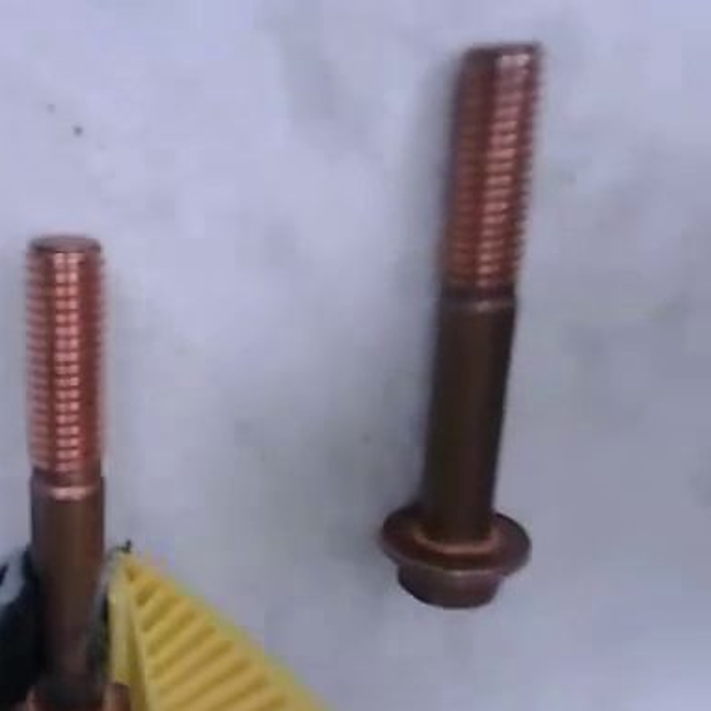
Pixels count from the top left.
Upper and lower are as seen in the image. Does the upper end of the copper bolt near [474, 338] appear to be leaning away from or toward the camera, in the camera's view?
Toward.
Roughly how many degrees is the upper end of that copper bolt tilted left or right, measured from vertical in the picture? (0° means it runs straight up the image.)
5° right.
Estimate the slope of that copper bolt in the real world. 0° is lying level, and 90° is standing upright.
5°.
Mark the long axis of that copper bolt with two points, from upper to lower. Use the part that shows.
[500, 45] and [451, 607]
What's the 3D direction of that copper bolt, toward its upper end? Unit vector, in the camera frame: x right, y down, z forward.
[0.01, -0.95, -0.33]
